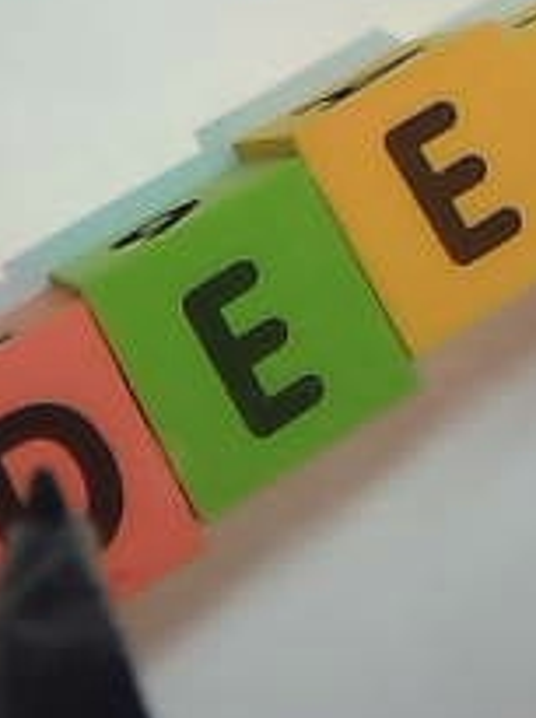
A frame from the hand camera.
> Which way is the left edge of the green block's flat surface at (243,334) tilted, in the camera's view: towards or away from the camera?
Towards the camera.
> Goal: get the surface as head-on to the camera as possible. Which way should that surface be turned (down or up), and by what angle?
Turn it up by 4°.
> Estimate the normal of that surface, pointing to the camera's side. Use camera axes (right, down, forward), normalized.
[0.26, 0.08, -0.96]
